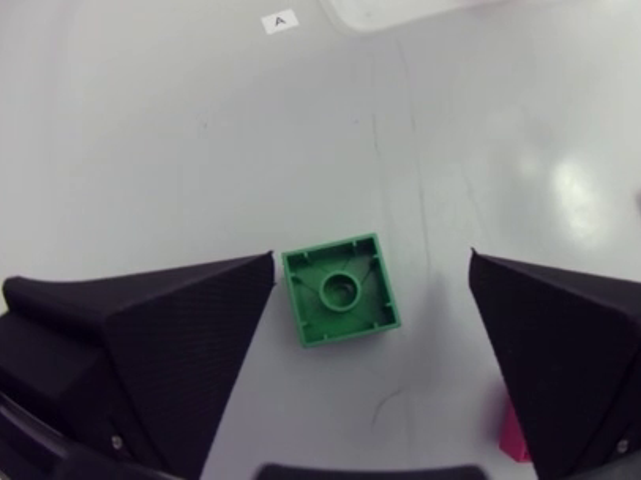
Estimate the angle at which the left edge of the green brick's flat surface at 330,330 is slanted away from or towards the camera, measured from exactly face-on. away by 5 deg
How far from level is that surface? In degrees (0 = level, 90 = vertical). 2 deg
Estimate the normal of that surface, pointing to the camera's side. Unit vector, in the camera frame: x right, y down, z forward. (-0.11, -0.19, -0.97)
